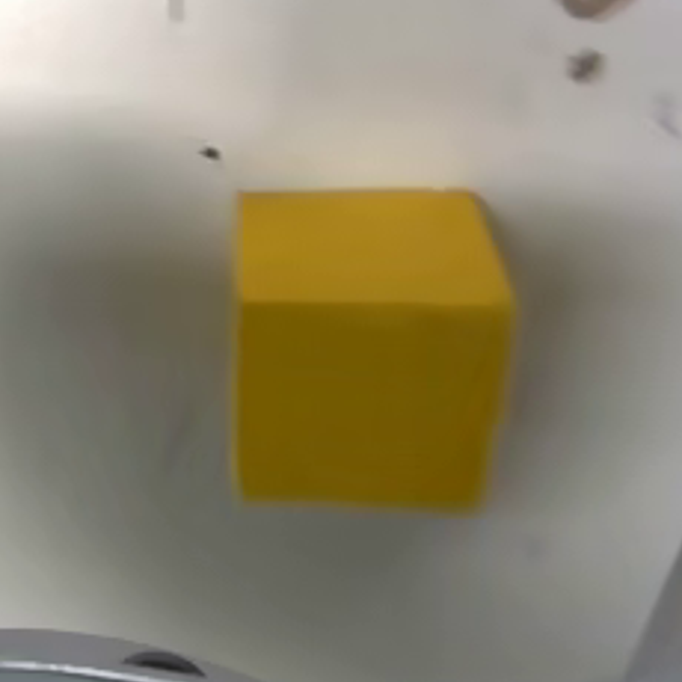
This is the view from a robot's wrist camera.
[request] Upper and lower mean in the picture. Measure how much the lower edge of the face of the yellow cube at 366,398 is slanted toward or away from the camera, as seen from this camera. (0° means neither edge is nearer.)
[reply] 34° away
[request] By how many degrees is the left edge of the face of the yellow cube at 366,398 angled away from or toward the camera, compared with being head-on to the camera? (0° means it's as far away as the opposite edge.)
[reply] 7° toward
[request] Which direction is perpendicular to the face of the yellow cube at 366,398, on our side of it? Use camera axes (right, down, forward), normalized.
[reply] x=0.09, y=0.52, z=-0.85
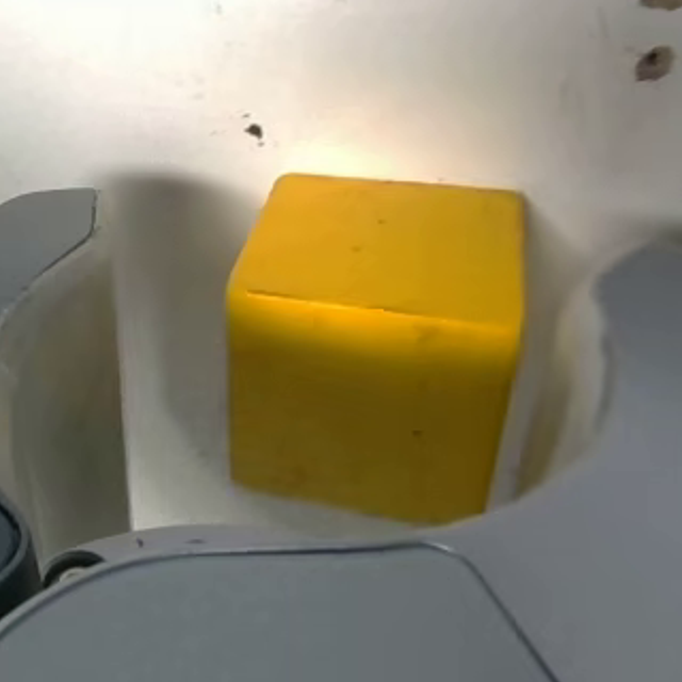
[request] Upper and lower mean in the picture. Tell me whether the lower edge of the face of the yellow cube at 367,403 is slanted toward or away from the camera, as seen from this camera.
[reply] away
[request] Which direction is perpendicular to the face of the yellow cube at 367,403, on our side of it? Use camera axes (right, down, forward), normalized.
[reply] x=-0.15, y=0.48, z=-0.87
